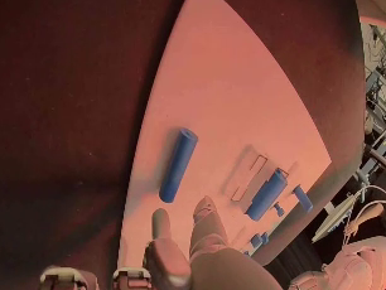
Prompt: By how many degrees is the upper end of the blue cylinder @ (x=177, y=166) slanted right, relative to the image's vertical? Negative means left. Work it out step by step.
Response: Ends: upper (x=191, y=131); lower (x=163, y=202)
Result: 21

